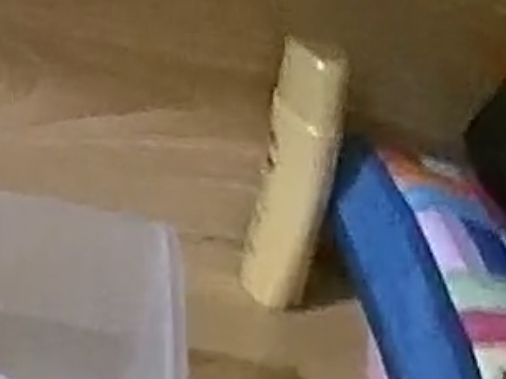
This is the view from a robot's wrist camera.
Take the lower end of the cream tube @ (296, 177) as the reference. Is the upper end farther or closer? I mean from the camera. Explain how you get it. Ends: upper (319, 42); lower (265, 311)
Axis, lower to upper (right, down, forward): (0.21, -0.89, -0.40)
Result: closer
